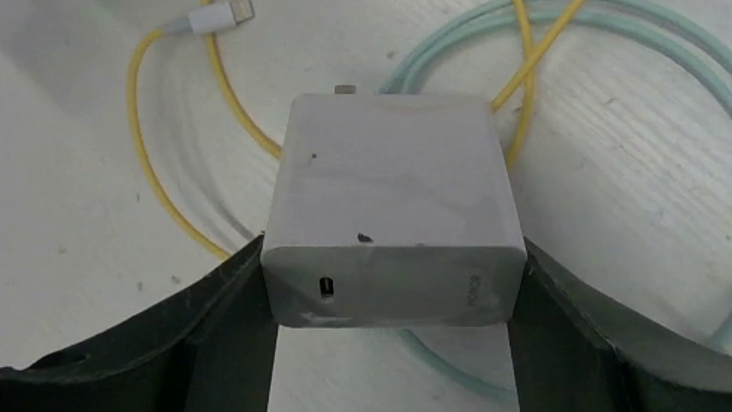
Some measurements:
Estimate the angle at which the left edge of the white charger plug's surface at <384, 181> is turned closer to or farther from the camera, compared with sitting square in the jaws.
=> 2° closer
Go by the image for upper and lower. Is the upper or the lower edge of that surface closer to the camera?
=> lower
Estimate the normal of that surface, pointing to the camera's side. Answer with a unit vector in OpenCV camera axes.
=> x=-0.01, y=-0.70, z=-0.72
